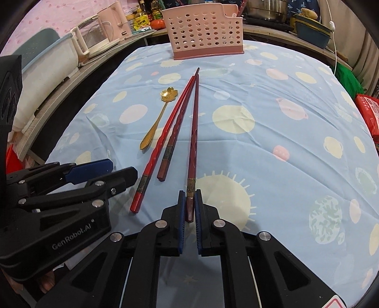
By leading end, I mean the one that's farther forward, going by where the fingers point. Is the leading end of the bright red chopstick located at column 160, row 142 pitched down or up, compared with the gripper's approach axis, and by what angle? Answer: 46 degrees up
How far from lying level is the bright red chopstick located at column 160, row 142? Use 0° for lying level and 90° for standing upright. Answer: 1 degree
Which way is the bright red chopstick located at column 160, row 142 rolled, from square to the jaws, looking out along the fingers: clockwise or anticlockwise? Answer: clockwise
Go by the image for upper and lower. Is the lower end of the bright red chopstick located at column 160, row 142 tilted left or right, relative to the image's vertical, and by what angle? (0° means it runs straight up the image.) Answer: 24 degrees left
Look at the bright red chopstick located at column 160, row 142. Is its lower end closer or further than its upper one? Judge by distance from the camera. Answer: closer
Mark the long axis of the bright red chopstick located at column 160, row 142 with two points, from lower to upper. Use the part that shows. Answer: column 133, row 212 and column 194, row 75
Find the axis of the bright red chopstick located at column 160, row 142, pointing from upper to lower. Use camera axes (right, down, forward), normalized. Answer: x=-0.25, y=0.83, z=-0.50
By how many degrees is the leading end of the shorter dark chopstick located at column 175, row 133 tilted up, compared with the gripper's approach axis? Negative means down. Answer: 45
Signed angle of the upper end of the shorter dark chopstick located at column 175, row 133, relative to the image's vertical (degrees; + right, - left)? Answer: 18
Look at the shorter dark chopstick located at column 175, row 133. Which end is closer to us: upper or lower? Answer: the lower end
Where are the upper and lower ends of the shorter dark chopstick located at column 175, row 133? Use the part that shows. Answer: column 191, row 85 and column 160, row 181
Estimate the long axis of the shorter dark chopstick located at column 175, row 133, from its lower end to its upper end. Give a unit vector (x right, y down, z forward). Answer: x=0.19, y=-0.83, z=0.53
